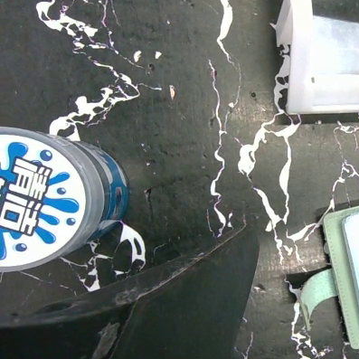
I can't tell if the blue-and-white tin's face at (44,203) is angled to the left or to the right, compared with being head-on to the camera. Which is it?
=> Left.
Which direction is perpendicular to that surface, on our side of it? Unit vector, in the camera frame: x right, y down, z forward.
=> (-0.09, -0.04, -1.00)
